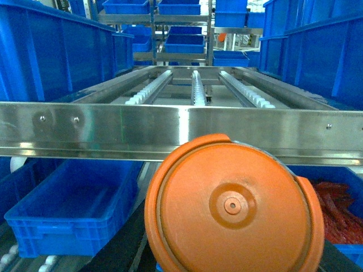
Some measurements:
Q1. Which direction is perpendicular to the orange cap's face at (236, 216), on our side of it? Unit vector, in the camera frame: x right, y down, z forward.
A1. [-0.01, -0.22, -0.98]

